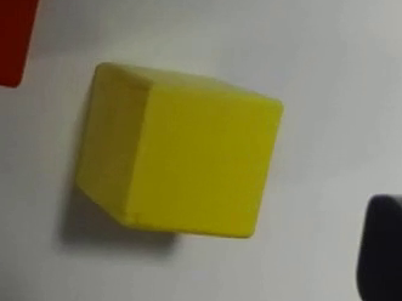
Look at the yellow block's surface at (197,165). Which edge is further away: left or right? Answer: right
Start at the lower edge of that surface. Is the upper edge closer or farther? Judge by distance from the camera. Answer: closer
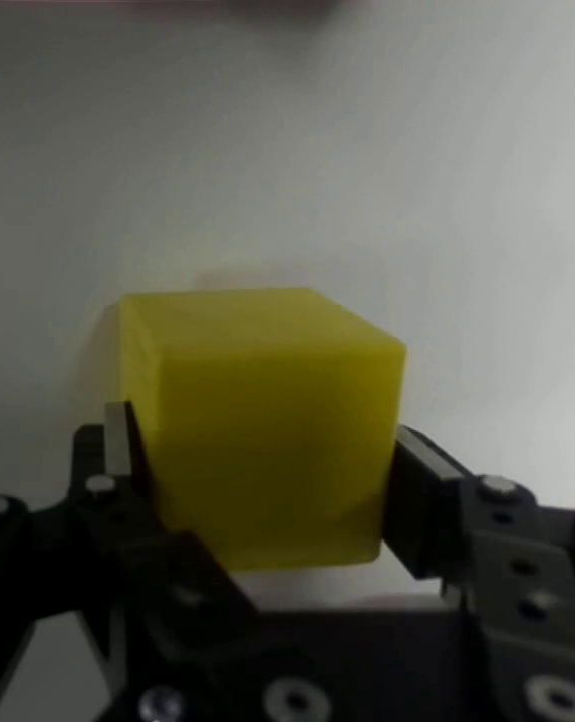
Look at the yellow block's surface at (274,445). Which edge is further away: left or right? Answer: right
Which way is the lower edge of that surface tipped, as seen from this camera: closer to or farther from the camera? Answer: farther
